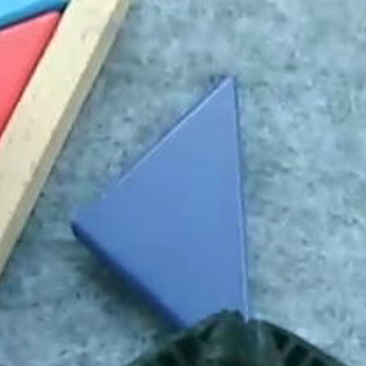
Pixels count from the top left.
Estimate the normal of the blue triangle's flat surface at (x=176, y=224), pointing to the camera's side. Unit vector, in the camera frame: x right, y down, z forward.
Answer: x=0.00, y=-0.29, z=-0.96
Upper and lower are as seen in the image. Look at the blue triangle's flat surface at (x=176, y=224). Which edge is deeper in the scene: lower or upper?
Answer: upper
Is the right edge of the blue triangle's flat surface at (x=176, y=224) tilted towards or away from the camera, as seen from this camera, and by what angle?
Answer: 0°
